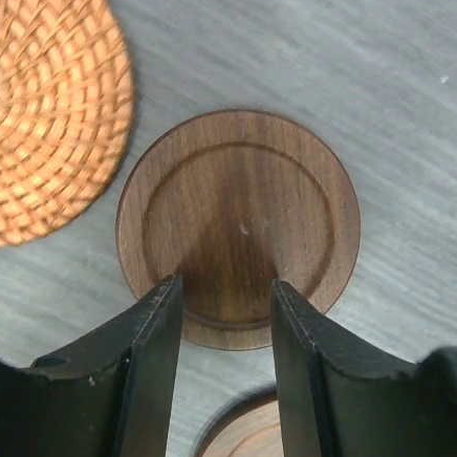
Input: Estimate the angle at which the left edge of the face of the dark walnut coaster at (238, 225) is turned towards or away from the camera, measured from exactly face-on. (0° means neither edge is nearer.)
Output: 2° towards.
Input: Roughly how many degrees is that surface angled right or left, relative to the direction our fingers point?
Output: 1° right.
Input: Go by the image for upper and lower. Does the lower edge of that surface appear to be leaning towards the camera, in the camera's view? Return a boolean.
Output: False
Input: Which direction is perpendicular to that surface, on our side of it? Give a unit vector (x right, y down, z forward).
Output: x=0.02, y=0.20, z=-0.98
